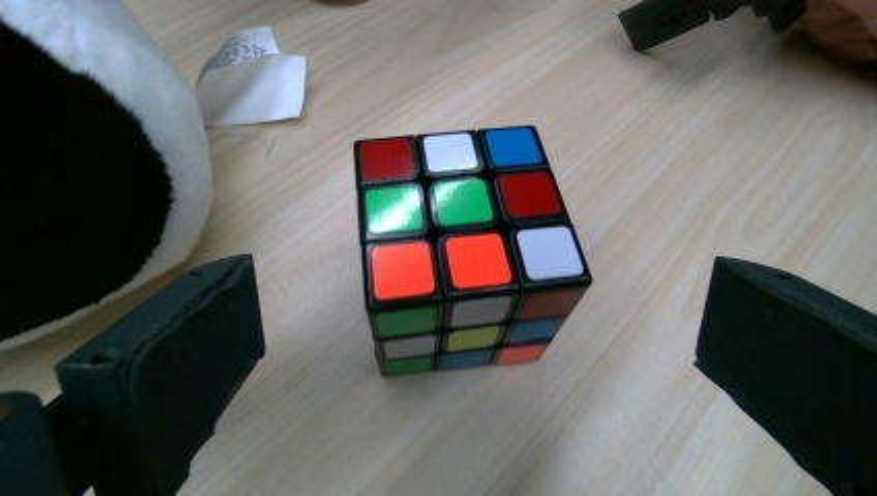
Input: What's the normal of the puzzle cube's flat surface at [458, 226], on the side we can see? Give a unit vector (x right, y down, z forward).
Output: (0.03, -0.53, -0.85)
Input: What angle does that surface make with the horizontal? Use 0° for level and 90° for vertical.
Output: 0 degrees
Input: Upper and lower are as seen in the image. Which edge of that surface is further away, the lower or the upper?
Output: upper
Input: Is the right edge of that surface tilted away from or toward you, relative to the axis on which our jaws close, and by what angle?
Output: 2 degrees away
